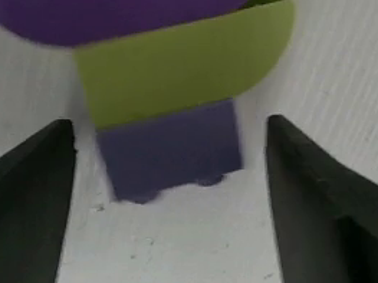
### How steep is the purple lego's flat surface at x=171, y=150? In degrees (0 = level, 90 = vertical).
3°.

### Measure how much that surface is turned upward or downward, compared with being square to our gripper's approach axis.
Upward by 27°.

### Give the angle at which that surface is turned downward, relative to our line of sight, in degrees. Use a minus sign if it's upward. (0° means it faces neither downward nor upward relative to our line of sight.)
32

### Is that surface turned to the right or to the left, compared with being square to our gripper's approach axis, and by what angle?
To the right by 10°.

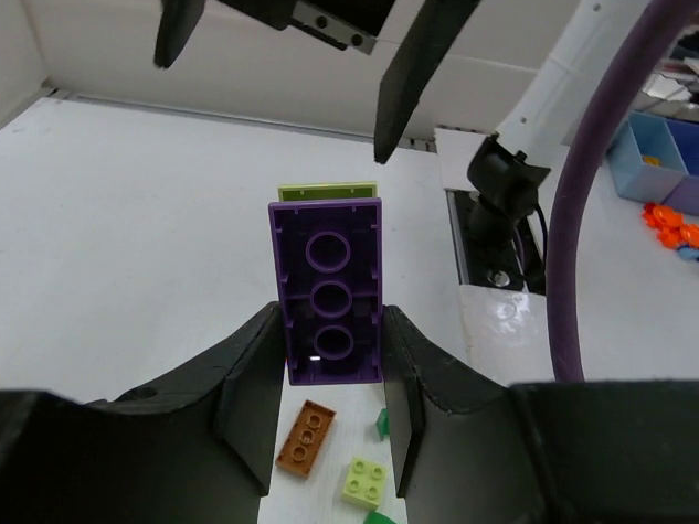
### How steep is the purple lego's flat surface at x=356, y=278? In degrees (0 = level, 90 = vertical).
67°.

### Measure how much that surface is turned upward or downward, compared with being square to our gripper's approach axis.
Upward by 28°.

